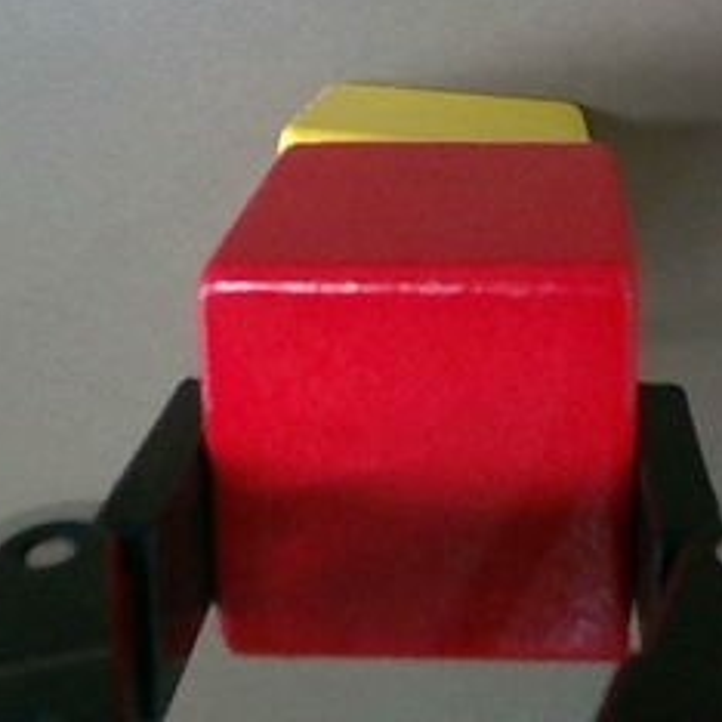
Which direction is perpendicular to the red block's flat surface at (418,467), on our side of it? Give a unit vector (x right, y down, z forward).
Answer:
(-0.14, 0.41, -0.90)
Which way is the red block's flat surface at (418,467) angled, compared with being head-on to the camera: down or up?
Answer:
down
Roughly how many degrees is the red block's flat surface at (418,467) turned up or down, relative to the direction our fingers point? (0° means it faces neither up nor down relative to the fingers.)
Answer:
2° down
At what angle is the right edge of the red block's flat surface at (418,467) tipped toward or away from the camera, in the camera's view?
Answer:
6° toward
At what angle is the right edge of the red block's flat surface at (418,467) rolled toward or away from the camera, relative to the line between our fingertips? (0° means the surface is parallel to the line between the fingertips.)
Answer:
2° toward
